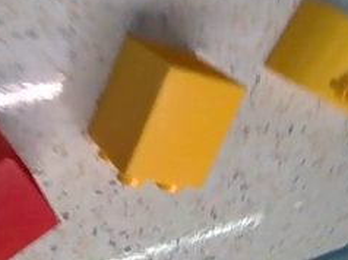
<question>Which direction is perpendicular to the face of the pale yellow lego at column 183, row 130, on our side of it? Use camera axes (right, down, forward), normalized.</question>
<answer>(0.48, 0.43, -0.76)</answer>
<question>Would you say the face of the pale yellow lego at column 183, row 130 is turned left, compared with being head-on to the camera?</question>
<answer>no</answer>
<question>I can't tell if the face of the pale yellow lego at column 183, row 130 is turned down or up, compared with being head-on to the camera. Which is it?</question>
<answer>down</answer>
